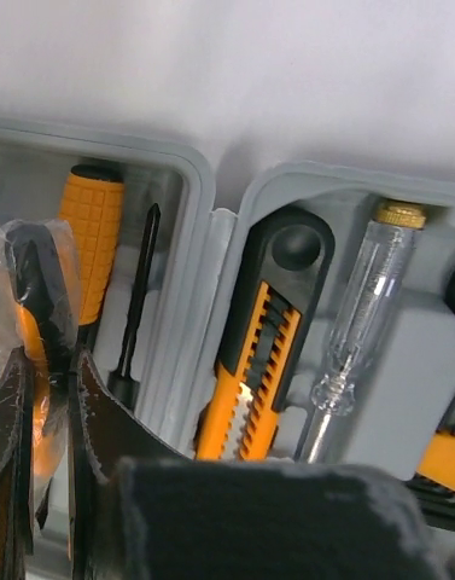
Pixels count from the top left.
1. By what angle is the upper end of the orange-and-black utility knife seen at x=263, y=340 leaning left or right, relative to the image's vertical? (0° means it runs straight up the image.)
16 degrees right
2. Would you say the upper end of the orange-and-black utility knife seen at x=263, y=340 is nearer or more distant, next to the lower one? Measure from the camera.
Nearer
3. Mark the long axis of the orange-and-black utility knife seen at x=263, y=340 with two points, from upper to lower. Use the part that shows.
x=300, y=208 and x=226, y=470
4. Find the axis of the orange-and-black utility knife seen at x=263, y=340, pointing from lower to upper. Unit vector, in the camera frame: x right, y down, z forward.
(0.22, -0.94, -0.27)
